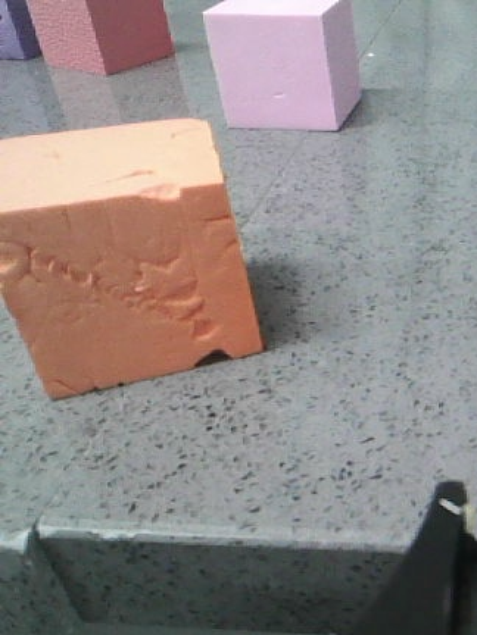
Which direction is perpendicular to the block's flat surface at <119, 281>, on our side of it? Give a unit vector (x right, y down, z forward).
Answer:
(0.12, 0.50, -0.85)
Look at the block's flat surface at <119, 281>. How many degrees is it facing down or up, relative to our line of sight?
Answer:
down by 28°
